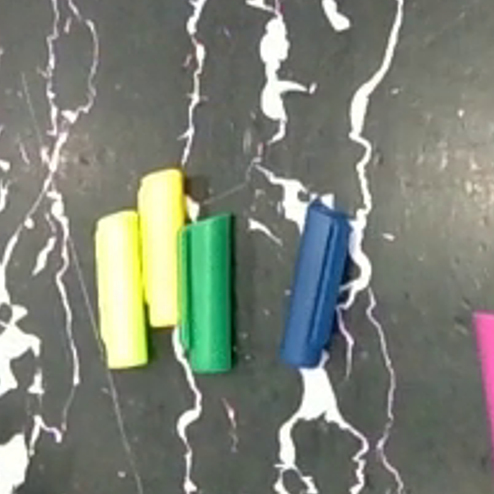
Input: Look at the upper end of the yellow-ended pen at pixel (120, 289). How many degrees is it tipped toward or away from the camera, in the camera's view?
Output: 0°.
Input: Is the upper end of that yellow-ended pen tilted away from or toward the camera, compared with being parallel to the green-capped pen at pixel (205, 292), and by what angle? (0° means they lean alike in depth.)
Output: 4° away from the camera.
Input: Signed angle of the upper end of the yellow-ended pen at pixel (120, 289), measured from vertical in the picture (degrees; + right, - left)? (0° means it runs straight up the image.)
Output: -5
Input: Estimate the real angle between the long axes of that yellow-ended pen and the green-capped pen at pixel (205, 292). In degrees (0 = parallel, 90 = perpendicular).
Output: 6°.
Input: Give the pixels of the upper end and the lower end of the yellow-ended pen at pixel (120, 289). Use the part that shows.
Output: (114, 213) and (127, 367)
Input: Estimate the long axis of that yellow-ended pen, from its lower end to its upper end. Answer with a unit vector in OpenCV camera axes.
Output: x=-0.11, y=-0.99, z=0.02
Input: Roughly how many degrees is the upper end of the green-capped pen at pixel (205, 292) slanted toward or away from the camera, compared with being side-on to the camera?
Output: 4° toward the camera.
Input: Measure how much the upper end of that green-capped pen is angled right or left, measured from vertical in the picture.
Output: 1° left.
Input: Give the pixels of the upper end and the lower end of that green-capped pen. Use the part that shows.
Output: (203, 215) and (206, 372)
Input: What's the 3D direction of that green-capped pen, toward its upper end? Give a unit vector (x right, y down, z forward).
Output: x=-0.03, y=-1.00, z=-0.03
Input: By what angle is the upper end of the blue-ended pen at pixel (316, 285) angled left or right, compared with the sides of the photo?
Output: 12° right.
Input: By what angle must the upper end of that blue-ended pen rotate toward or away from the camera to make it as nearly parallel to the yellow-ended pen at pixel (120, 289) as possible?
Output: Turn it 7° away from the camera.
